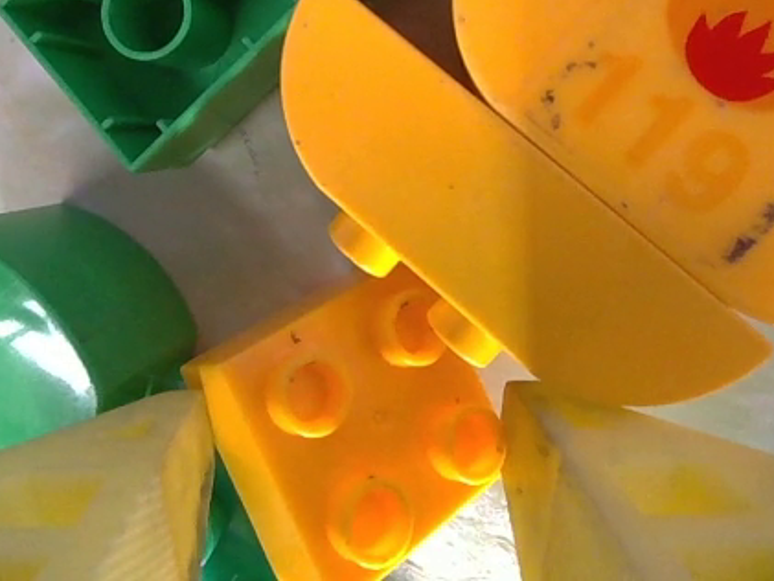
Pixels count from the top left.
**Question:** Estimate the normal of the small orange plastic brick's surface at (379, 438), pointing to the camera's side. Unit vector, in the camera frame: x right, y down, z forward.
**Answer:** [0.39, -0.13, -0.91]

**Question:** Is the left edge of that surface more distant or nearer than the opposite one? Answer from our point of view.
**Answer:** Nearer

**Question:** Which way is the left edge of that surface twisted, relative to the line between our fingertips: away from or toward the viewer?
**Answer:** Toward

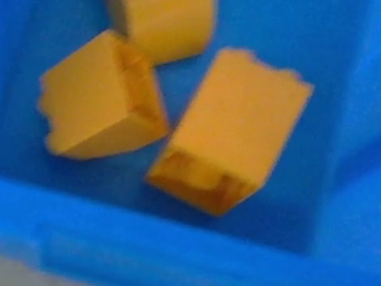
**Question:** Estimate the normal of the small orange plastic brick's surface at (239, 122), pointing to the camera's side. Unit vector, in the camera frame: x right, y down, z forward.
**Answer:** [0.32, -0.40, -0.86]

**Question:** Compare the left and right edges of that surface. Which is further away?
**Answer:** Right

